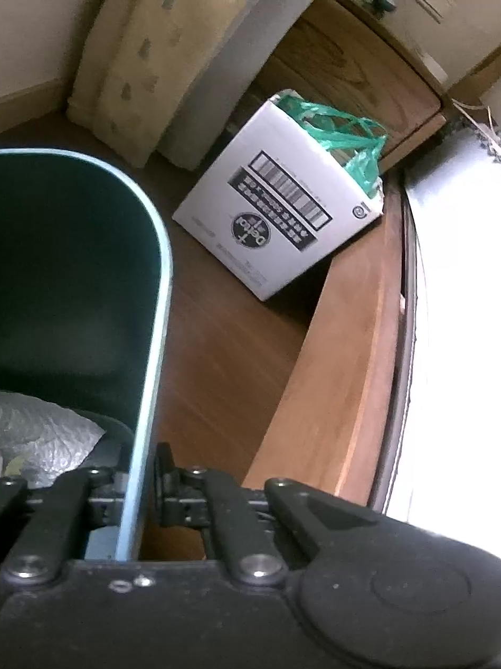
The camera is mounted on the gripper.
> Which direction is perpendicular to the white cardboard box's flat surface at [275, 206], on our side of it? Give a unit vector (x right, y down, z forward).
x=-0.26, y=0.62, z=-0.74
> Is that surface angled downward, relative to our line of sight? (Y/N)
Y
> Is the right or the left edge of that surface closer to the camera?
The right edge.
